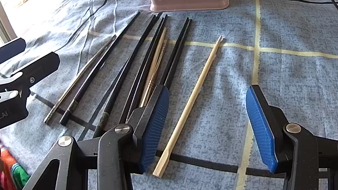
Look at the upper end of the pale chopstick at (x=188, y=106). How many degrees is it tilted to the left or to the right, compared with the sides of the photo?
25° right
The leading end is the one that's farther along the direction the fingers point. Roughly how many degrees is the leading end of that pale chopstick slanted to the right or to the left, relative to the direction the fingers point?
21° right
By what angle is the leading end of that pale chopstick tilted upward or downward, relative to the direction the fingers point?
27° up
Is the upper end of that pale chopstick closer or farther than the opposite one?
farther
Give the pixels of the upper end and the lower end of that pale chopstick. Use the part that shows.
(x=221, y=35) and (x=155, y=175)
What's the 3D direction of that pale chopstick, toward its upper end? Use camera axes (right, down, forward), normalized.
(0.44, -0.78, 0.44)
